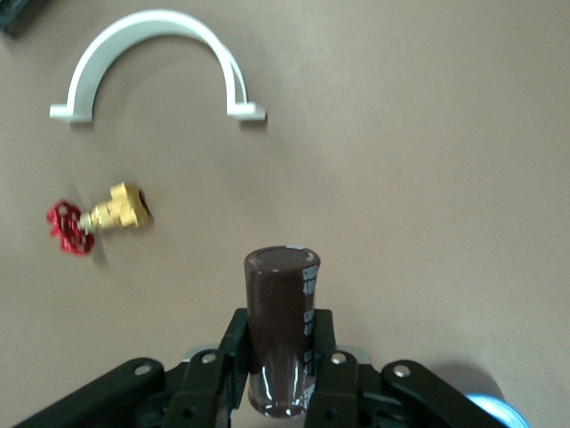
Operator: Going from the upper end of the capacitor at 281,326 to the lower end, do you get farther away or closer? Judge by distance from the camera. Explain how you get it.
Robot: Ends: lower 284,418; upper 279,246
Axis, upper to lower (right, down, forward): x=0.02, y=0.99, z=0.14
Result: Farther away.
